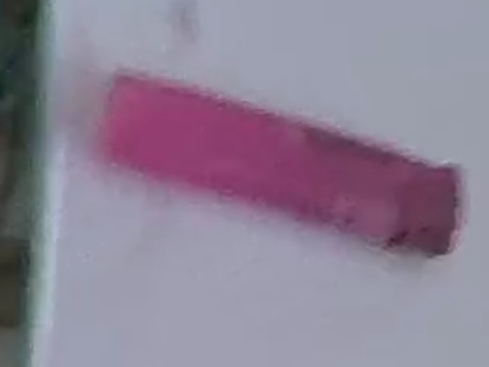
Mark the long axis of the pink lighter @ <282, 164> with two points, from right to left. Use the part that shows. <458, 227> and <103, 105>
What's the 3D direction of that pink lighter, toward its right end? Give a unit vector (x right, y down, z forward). x=0.94, y=0.30, z=0.18
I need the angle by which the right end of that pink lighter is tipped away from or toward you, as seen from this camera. away by 12°
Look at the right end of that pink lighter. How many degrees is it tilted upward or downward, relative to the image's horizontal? down by 19°
